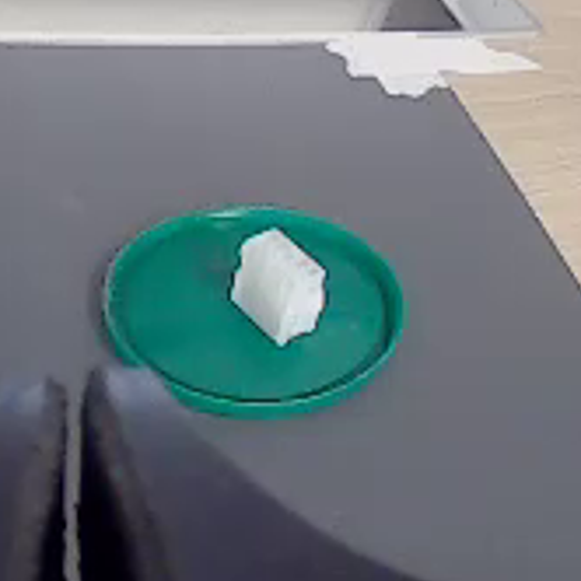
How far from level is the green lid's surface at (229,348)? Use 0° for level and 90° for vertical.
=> 1°
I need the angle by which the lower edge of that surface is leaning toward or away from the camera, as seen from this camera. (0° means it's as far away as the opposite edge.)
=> 42° toward the camera
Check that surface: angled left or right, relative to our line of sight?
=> Right
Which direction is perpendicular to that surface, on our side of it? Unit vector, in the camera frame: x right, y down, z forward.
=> [0.15, -0.71, -0.69]
